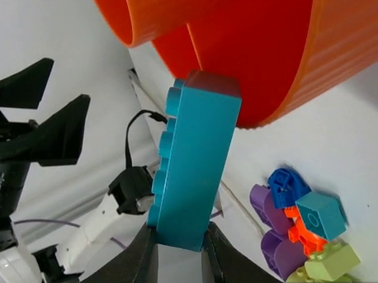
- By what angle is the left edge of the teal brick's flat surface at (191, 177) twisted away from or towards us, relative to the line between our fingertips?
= away from us by 4°
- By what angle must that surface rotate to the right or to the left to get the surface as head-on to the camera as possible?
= turn it to the right by 3°
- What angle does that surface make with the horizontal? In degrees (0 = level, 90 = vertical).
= 66°
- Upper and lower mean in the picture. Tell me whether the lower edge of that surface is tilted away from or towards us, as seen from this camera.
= away from us
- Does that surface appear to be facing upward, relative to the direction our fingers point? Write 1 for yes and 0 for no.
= 1
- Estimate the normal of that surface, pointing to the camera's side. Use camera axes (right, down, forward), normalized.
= [-0.05, 0.29, -0.96]
